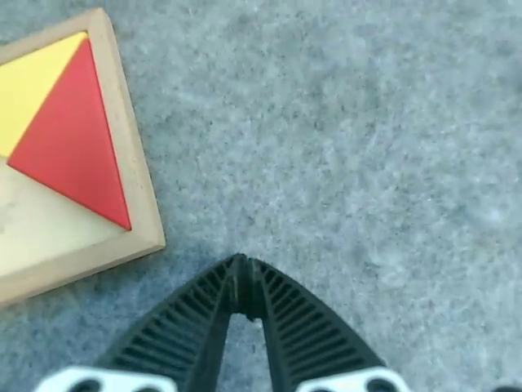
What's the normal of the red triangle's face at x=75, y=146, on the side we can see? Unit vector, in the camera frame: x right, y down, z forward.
[-0.16, -0.24, -0.96]

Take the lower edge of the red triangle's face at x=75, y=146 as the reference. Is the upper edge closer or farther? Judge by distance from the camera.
farther

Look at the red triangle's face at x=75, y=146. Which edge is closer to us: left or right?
right

